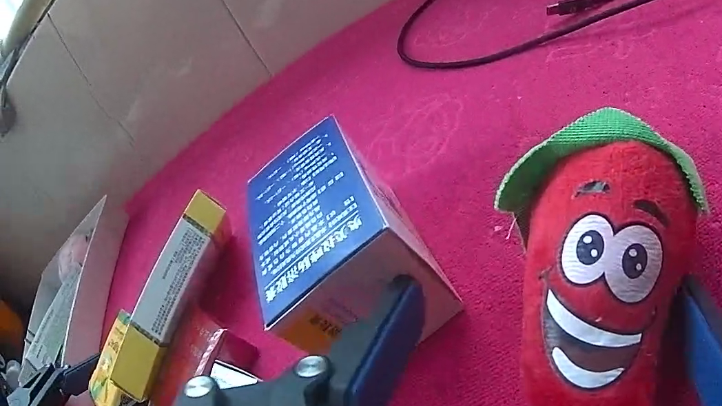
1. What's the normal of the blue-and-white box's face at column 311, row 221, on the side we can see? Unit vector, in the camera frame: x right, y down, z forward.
(-0.56, -0.58, -0.59)
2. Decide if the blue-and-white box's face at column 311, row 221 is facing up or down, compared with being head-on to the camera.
up
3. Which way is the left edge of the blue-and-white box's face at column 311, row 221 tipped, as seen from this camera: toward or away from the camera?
away from the camera
